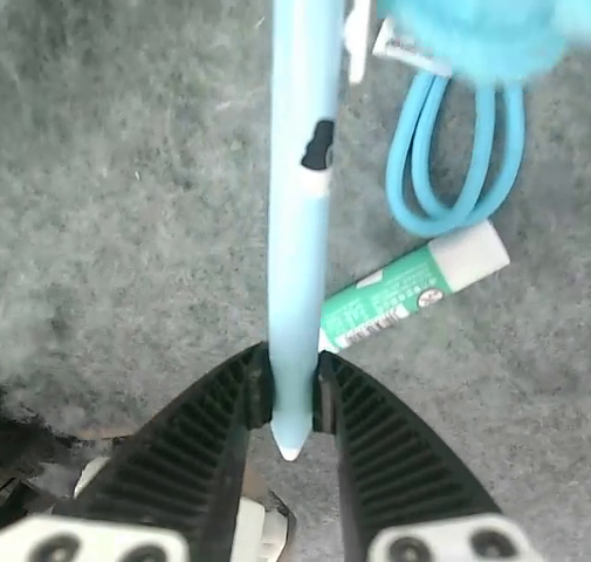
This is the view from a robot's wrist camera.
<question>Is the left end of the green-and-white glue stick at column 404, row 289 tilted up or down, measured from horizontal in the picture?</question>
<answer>Down</answer>
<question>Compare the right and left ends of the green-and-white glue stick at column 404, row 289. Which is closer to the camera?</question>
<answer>Right</answer>
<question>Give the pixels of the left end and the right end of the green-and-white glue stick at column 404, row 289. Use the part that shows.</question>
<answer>column 313, row 337 and column 499, row 238</answer>
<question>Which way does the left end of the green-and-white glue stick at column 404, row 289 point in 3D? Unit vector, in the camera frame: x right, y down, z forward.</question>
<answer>x=-0.83, y=0.47, z=0.30</answer>
